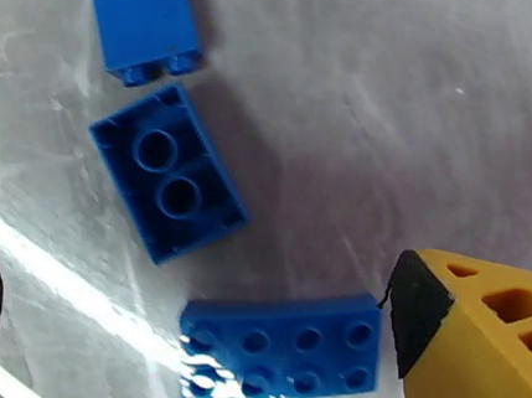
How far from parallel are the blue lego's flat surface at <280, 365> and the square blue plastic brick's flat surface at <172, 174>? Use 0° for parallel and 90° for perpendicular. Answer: 4 degrees
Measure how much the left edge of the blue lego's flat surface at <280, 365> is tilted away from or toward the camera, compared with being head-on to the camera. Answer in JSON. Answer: {"direction": "toward", "degrees": 3}
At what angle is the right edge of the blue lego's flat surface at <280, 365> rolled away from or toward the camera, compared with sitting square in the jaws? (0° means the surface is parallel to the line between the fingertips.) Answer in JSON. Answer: {"direction": "toward", "degrees": 7}
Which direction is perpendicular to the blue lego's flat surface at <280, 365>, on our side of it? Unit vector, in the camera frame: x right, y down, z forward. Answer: [0.02, 0.04, -1.00]
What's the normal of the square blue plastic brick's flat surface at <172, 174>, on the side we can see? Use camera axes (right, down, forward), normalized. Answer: [-0.02, 0.10, -1.00]
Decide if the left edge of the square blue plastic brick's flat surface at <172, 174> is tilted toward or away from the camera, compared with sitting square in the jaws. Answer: Away
